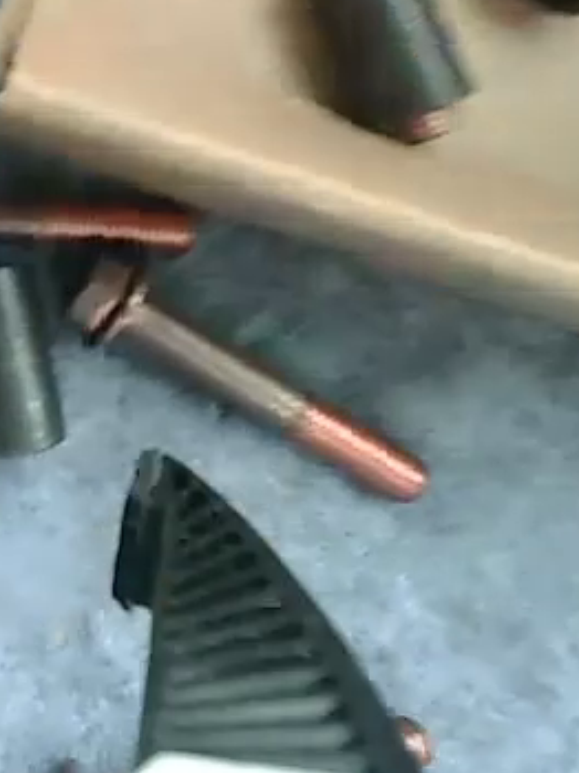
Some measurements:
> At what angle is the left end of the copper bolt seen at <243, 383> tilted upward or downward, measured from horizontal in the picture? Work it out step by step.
Ends: left <83, 286>; right <423, 492>
Result: 31 degrees up
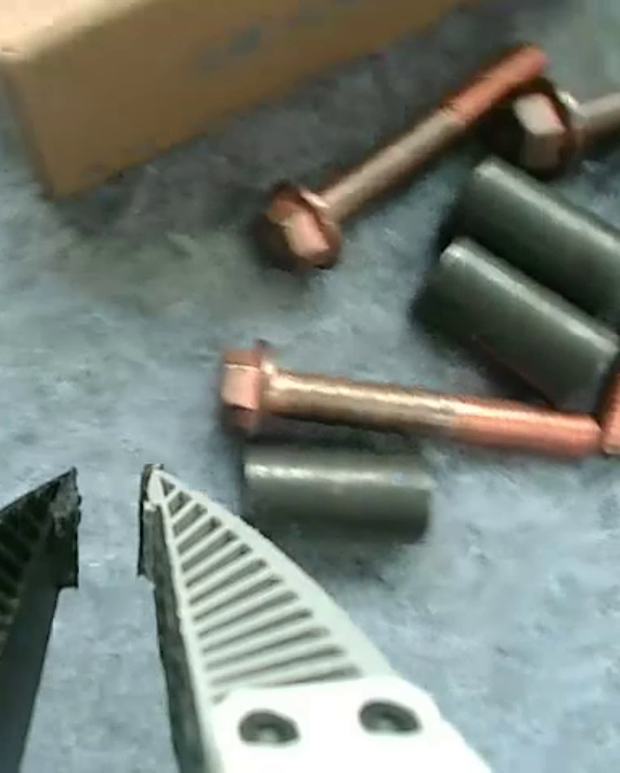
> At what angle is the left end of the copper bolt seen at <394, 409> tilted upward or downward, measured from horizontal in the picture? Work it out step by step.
Ends: left <220, 383>; right <601, 439>
Result: 8 degrees up
